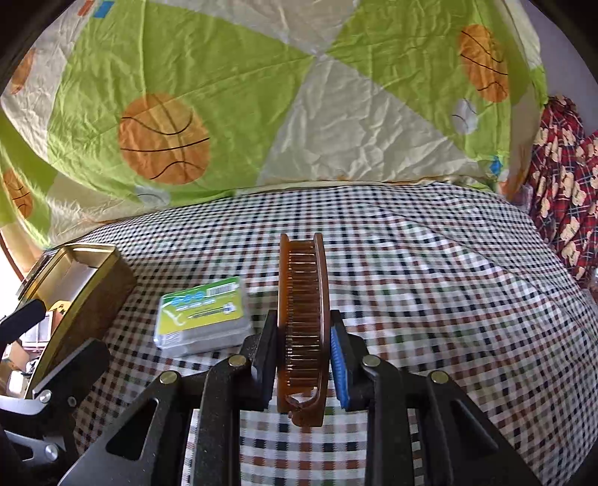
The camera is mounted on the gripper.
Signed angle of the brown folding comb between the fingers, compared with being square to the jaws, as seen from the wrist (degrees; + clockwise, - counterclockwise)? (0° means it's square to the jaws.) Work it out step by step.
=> Ends: upper (304, 232); lower (301, 426)
Axis, lower to upper (right, down, forward): [0.02, -0.91, 0.42]
Fingers: [0.01, -0.19, 0.98]
Result: 1
